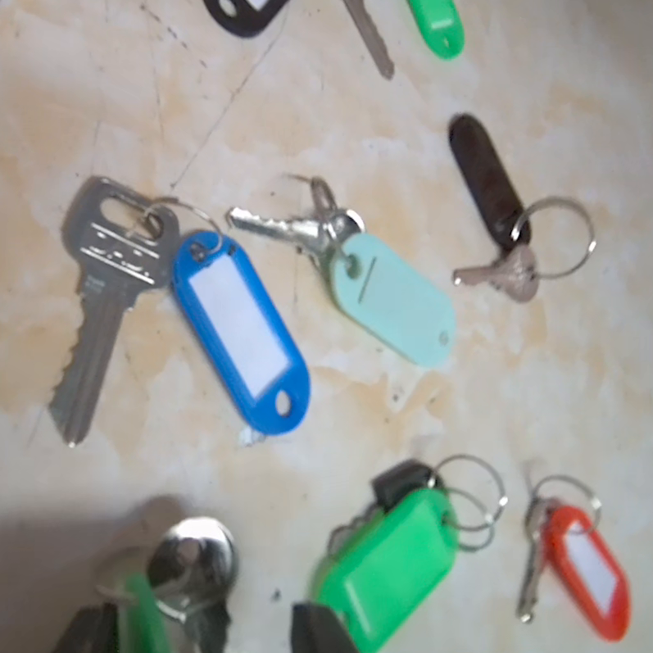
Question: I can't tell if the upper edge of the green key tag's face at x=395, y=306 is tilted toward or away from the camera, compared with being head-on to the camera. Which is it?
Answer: away

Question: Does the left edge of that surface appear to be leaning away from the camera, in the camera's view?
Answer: nope

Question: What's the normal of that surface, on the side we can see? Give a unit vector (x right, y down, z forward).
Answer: (0.69, -0.15, -0.71)

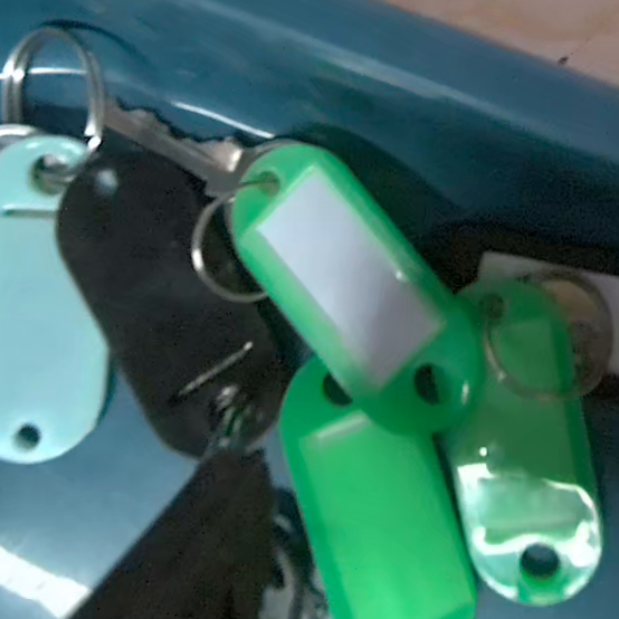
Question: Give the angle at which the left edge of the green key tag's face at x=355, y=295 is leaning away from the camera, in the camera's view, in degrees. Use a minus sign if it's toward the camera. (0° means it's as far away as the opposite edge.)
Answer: 12

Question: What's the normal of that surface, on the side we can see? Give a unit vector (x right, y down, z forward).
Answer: (-0.26, 0.13, -0.96)

